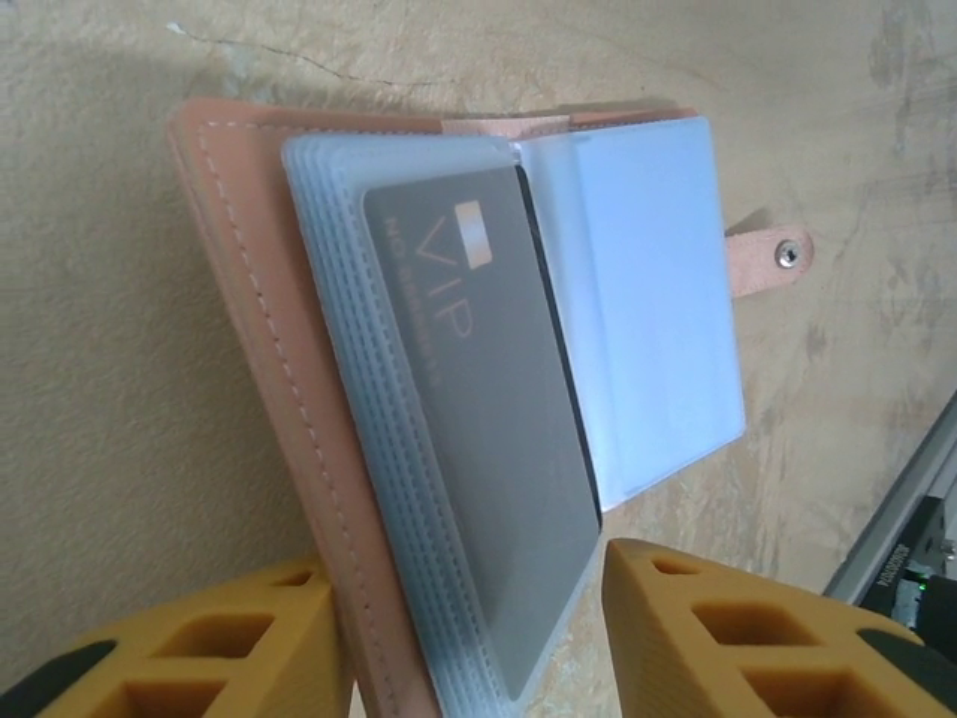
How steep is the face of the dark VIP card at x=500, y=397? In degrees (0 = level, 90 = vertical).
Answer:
21°
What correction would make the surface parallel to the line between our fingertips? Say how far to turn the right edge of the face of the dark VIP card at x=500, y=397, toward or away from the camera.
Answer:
Turn it toward the camera by 58°
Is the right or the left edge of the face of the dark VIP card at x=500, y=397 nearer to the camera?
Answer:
The left edge
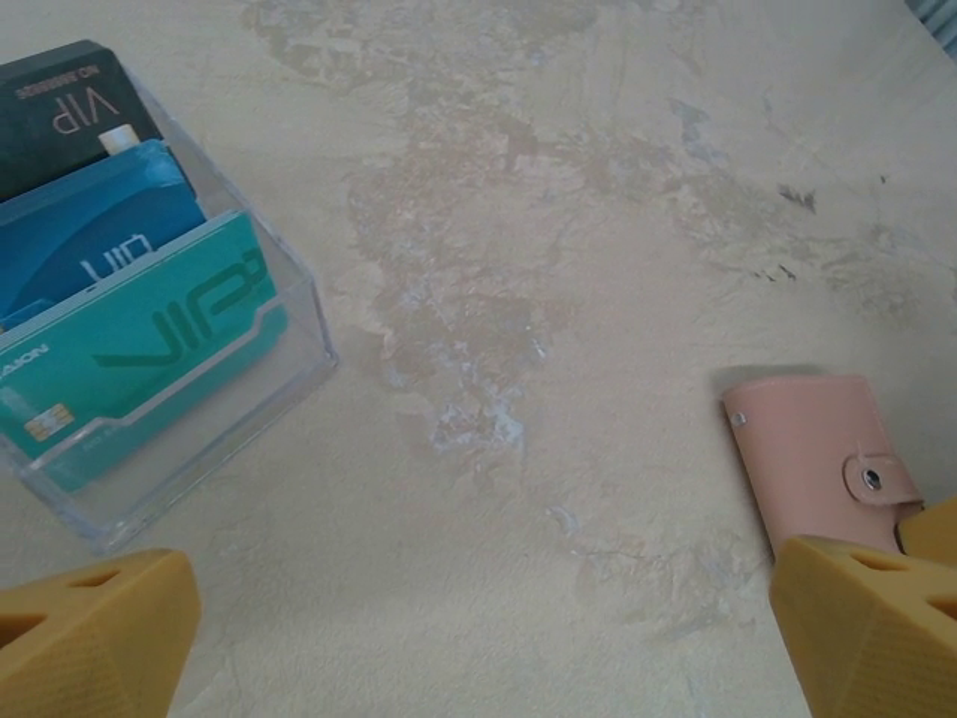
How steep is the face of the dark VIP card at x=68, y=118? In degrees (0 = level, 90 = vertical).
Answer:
42°
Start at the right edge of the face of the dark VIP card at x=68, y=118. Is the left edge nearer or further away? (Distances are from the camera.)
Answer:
Nearer
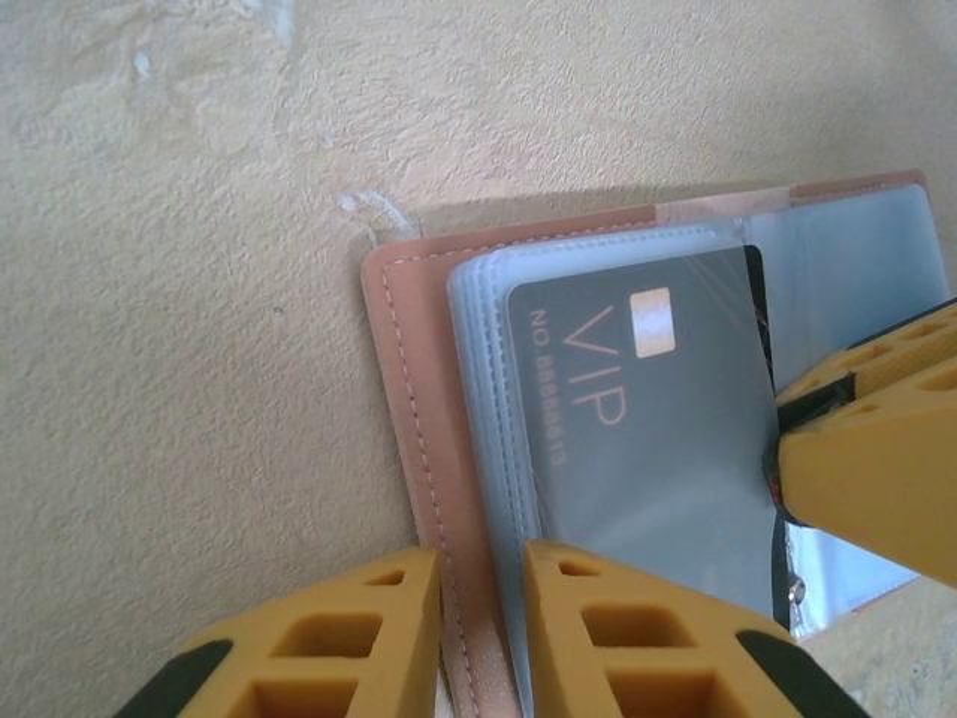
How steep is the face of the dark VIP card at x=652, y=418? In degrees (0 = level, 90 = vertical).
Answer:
4°
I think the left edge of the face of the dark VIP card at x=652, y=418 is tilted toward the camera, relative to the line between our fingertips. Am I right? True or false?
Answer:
True
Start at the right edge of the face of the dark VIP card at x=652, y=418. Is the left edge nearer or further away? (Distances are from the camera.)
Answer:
Nearer
